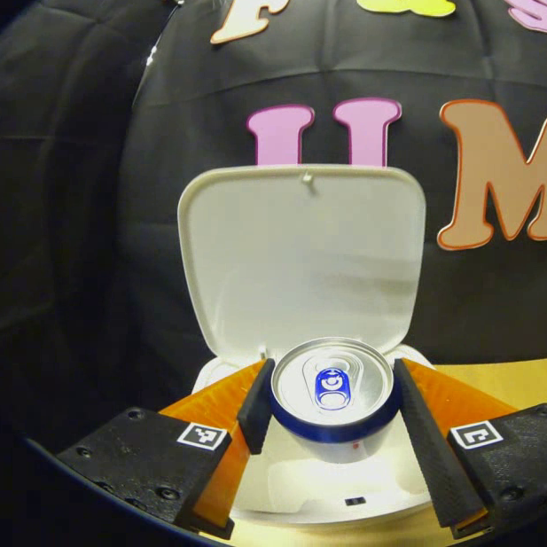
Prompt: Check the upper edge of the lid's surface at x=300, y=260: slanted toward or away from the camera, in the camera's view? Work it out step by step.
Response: Normal (right, down, forward): [0.00, 0.38, -0.92]
Result: toward

